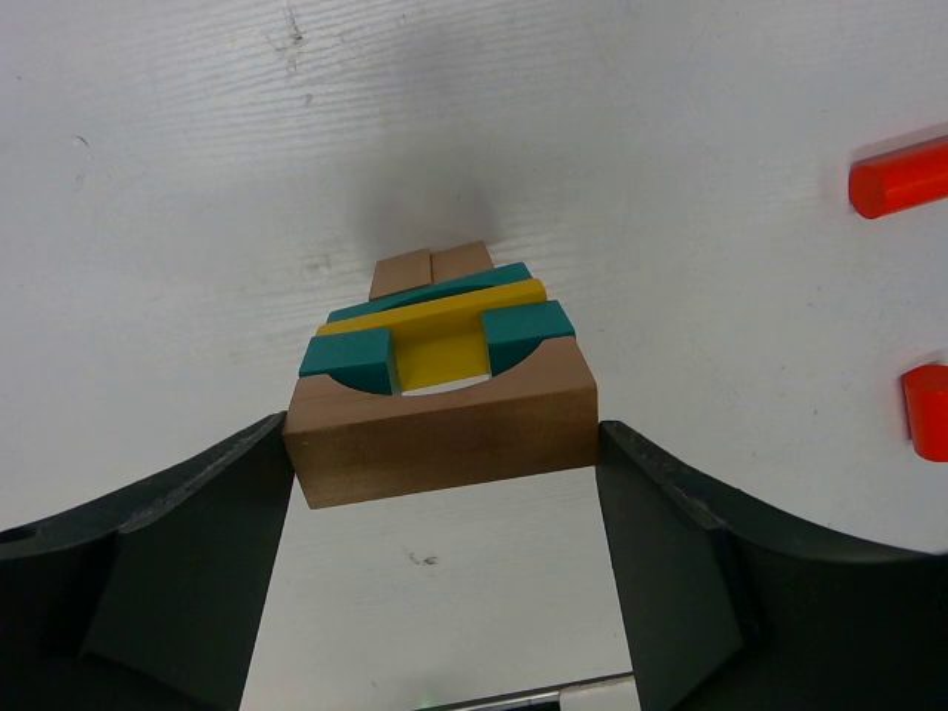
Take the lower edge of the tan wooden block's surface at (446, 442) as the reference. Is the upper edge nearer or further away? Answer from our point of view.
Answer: nearer
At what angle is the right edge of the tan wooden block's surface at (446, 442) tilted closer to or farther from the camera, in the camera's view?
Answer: farther from the camera by 2°
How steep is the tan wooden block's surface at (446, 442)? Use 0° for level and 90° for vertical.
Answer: 1°
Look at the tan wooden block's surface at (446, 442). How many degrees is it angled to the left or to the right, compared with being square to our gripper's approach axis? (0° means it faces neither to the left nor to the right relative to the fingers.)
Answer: to the right by 4°
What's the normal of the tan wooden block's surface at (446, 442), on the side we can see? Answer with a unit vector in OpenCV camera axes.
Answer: x=0.07, y=0.44, z=-0.89
